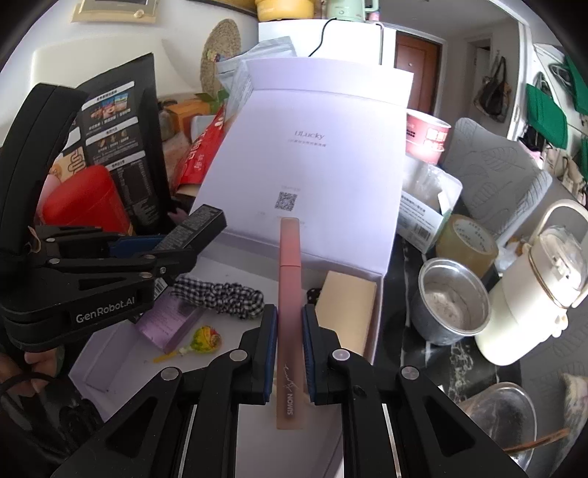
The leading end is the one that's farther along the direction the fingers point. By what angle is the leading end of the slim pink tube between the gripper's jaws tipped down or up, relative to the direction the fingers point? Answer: up by 41 deg
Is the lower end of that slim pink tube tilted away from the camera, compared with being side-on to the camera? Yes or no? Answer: no
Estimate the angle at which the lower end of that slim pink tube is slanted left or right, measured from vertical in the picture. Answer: 0 deg
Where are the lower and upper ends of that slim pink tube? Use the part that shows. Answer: column 291, row 429 and column 289, row 217
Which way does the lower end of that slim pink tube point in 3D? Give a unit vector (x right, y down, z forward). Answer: (0.02, 0.79, -0.61)
